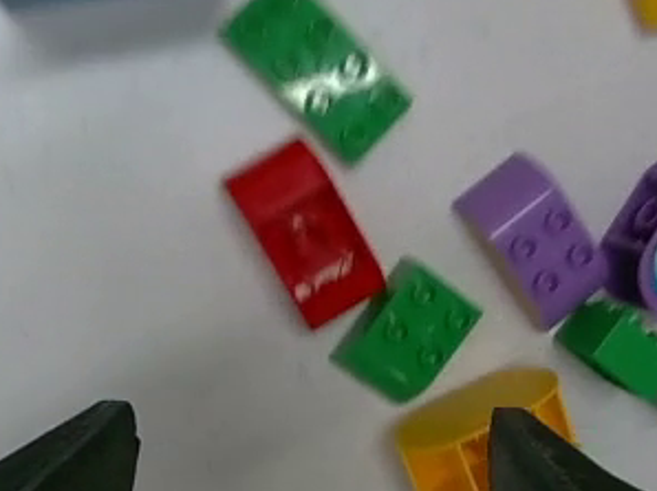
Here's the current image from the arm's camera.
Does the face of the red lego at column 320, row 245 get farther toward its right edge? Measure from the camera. yes
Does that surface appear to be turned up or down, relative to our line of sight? down
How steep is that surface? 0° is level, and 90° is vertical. 5 degrees
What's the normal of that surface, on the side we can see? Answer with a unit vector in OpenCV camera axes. (0.25, 0.20, -0.95)
